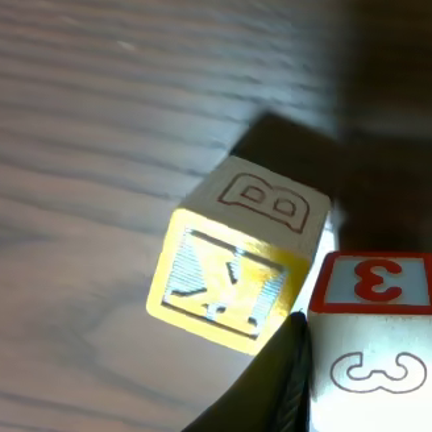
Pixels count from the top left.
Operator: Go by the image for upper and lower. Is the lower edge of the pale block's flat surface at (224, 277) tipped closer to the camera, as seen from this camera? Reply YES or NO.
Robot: NO
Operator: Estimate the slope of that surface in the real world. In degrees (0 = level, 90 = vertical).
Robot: 13°
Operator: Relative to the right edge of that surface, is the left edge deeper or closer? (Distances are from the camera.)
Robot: deeper
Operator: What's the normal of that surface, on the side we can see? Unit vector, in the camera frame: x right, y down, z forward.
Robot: (-0.29, 0.26, -0.92)
